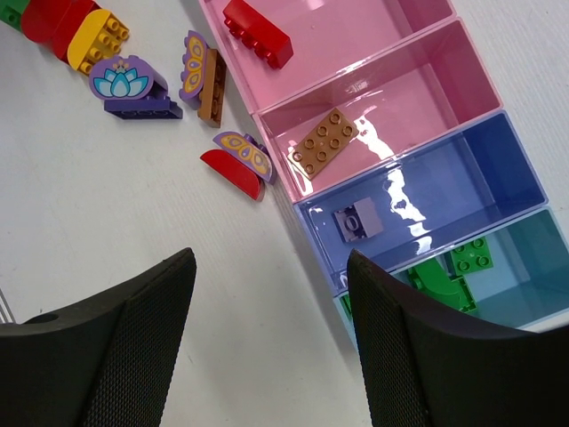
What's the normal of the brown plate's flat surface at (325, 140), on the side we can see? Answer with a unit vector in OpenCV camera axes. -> x=-0.12, y=0.02, z=-0.99
